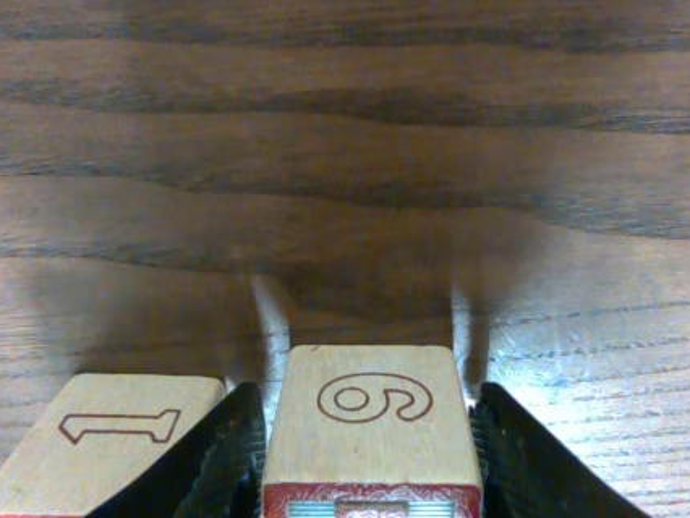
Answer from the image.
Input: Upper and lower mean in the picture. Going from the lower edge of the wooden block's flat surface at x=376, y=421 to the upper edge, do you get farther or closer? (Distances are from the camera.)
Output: Farther.
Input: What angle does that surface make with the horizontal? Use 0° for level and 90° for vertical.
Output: 90°.
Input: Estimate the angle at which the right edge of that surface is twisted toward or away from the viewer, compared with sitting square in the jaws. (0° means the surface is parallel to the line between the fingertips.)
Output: 0°.
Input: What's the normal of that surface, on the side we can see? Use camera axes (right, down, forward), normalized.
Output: (-0.01, -0.90, -0.44)
